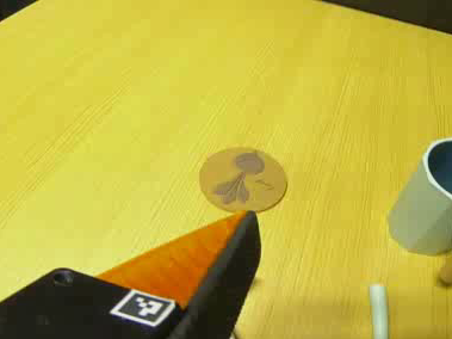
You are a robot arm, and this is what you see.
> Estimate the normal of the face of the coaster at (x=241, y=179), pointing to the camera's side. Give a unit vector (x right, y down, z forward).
x=-0.01, y=-0.57, z=-0.82
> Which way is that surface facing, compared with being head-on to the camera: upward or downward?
up
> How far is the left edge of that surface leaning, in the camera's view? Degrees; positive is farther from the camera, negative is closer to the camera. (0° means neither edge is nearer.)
-1
